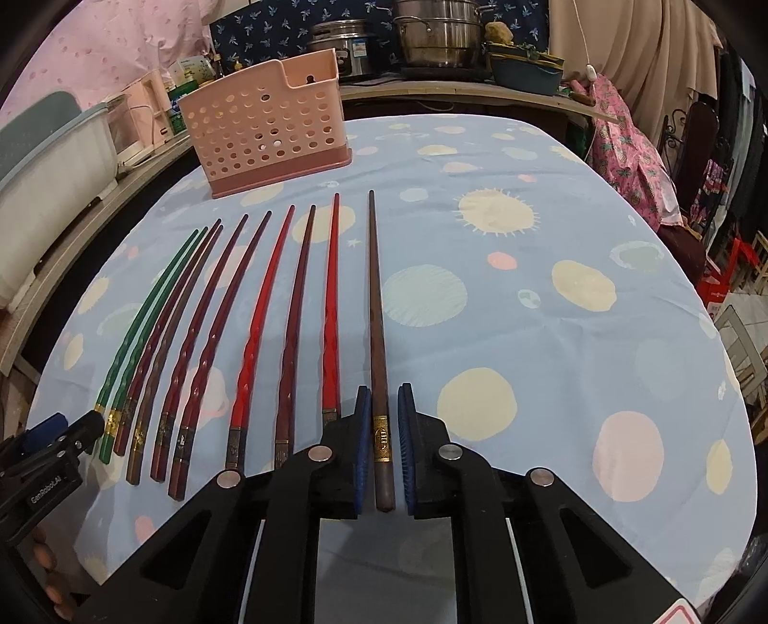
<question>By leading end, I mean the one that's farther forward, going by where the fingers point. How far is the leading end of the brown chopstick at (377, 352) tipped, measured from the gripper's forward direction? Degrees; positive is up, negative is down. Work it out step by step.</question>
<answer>Ends: upper (371, 190); lower (386, 512)
Axis, lower to upper (right, down, forward): [-0.05, -0.75, 0.65]
Fingers: [0.00, -0.22, 0.98]
Result: 36</answer>
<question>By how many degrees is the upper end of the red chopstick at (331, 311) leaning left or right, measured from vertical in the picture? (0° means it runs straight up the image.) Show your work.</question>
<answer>Ends: upper (336, 193); lower (331, 430)
Result: Right by 1 degree.</answer>
